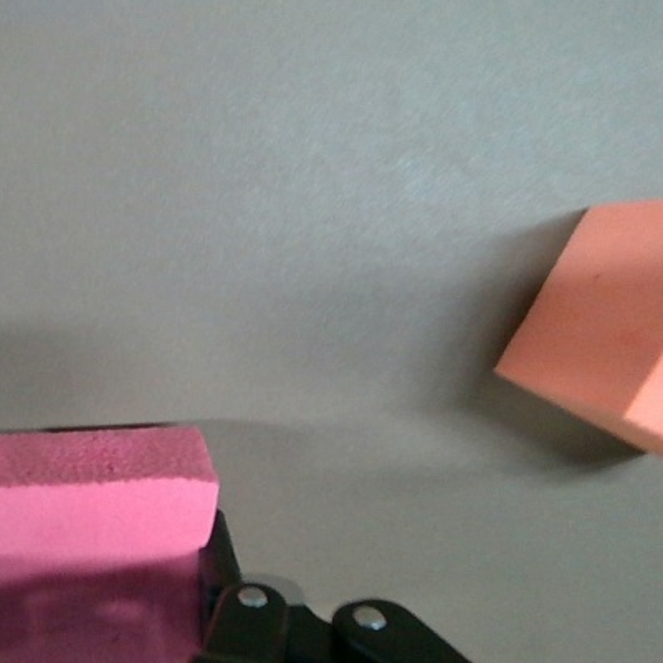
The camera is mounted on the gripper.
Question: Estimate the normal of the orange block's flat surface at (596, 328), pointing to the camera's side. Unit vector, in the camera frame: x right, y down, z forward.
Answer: [-0.83, -0.46, -0.31]

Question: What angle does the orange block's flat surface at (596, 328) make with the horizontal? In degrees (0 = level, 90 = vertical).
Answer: 89 deg

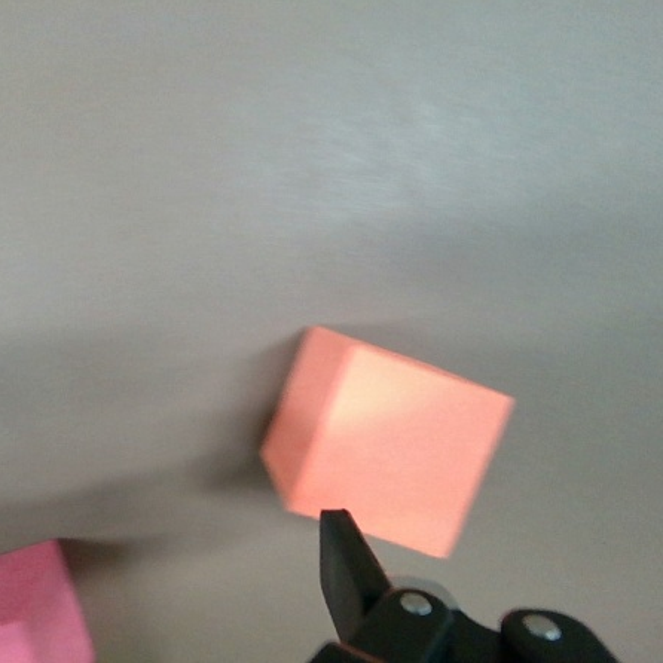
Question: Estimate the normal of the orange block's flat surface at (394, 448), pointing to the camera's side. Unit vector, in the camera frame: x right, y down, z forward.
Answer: [0.27, 0.13, -0.96]

